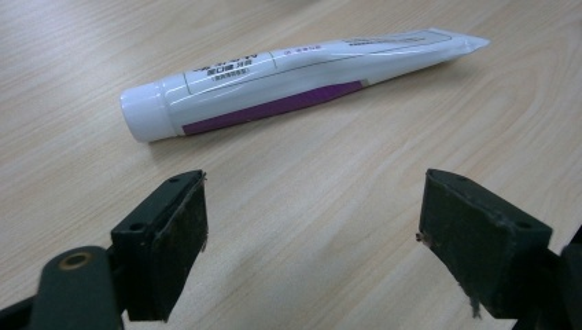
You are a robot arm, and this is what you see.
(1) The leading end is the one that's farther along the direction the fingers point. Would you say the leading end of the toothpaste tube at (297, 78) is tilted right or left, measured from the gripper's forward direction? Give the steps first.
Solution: Ends: right (487, 33); left (125, 121)
Axis, left to right (right, down, forward): (0.94, -0.28, 0.18)
Fingers: (0.00, -0.30, 0.95)
Result: right
